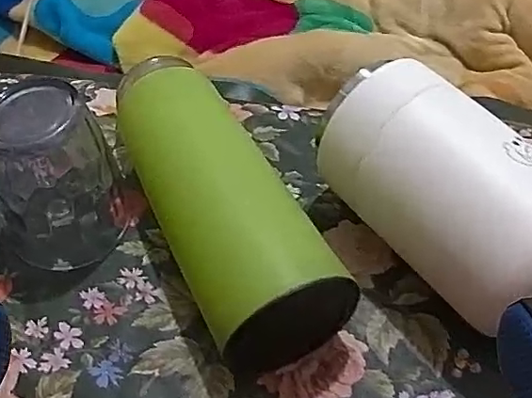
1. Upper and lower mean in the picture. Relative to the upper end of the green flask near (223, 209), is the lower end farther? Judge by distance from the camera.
No
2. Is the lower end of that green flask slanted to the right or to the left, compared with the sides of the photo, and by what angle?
30° right
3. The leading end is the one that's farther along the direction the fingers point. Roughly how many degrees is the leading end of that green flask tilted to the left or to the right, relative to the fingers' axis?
28° left
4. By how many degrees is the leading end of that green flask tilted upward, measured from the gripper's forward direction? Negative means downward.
28
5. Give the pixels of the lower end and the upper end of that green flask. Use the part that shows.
(308, 353) and (140, 63)
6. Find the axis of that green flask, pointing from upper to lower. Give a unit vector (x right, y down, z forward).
[0.44, 0.68, -0.58]
